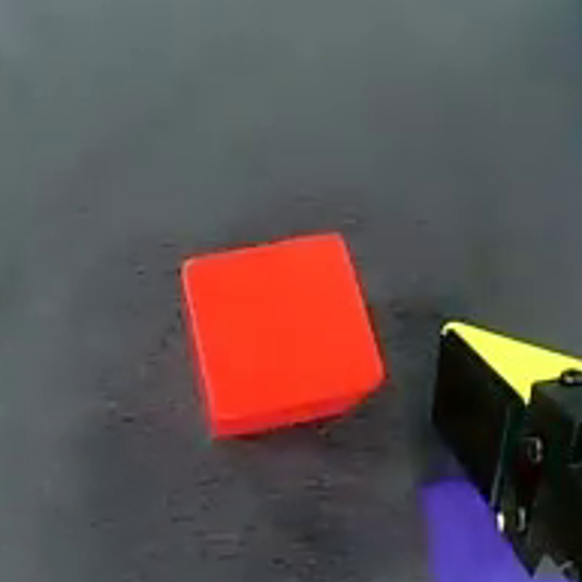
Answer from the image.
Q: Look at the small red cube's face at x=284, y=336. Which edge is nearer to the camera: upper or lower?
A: The lower edge.
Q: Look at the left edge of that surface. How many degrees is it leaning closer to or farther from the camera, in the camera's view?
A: Closer to the camera by 7°.
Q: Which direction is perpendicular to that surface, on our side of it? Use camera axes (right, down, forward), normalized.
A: [0.13, -0.33, -0.94]
